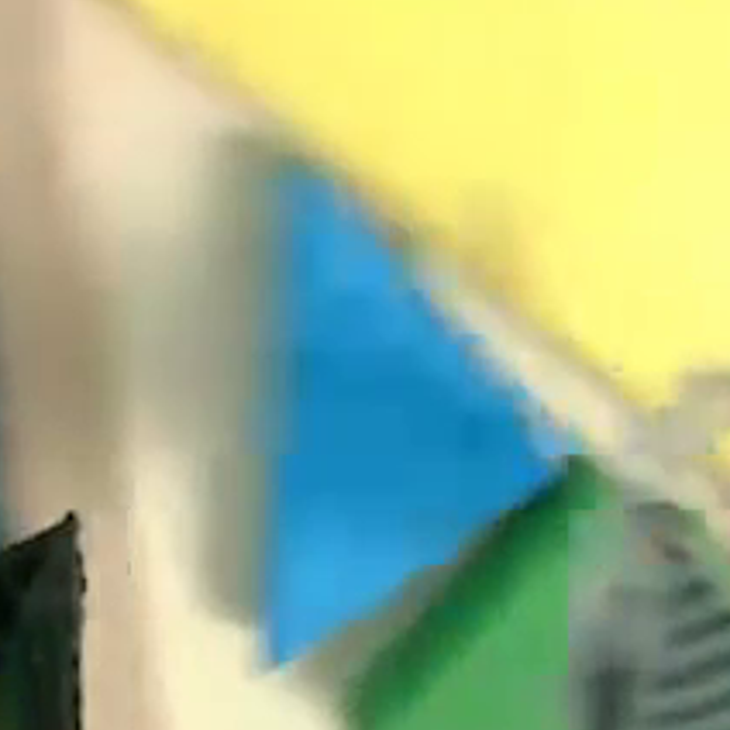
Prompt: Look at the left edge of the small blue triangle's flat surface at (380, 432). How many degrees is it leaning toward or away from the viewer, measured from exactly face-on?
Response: Toward the viewer by 5°

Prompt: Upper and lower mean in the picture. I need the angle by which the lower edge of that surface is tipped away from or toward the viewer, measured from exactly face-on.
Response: Away from the viewer by 25°

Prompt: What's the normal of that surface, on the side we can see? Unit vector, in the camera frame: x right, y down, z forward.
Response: [0.07, 0.39, -0.92]

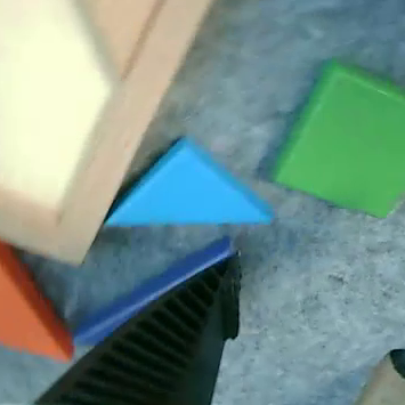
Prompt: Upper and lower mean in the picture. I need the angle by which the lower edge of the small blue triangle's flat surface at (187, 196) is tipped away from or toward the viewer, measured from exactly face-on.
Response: Away from the viewer by 34°

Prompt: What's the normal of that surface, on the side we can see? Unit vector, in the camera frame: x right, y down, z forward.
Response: [-0.05, 0.57, -0.82]

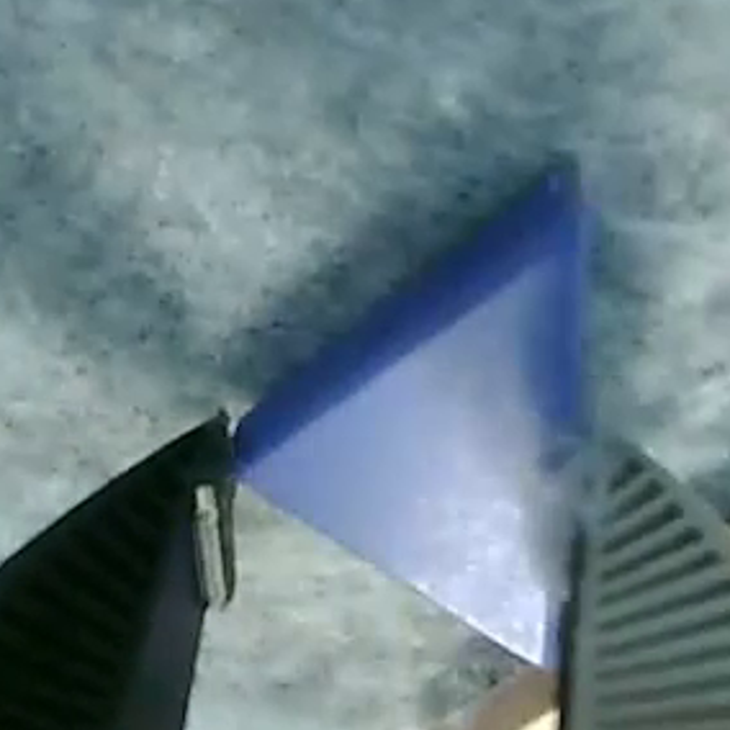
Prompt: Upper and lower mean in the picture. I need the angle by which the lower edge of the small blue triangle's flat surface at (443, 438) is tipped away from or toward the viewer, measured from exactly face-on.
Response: Away from the viewer by 44°

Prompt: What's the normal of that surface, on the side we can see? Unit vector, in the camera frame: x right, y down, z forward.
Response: [-0.17, 0.65, -0.74]

